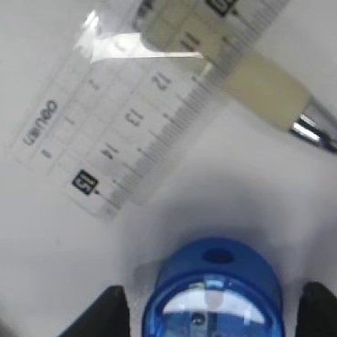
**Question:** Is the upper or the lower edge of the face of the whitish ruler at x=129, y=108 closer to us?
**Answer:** the upper edge

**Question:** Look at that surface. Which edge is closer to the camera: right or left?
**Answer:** the right edge

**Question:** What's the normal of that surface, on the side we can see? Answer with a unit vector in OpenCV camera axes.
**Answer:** x=-0.19, y=0.30, z=-0.93

